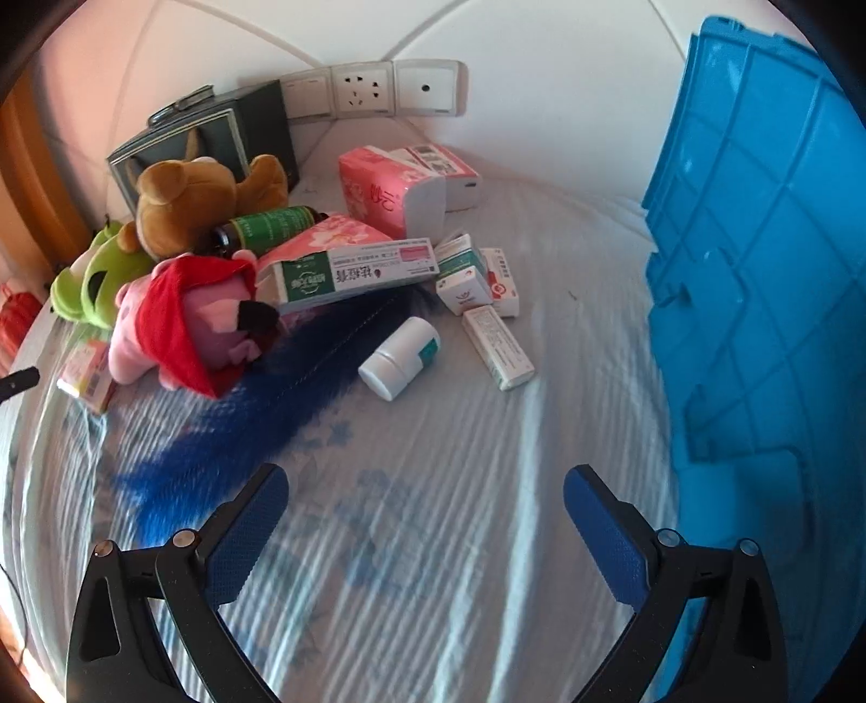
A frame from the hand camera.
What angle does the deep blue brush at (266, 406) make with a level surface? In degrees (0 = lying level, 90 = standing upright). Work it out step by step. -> Ends: right (414, 282); left (136, 540)
Axis, left to right (right, down, forward): x=0.65, y=-0.62, z=0.45
Up: x=0.01, y=-0.55, z=-0.83
Result: 1°.
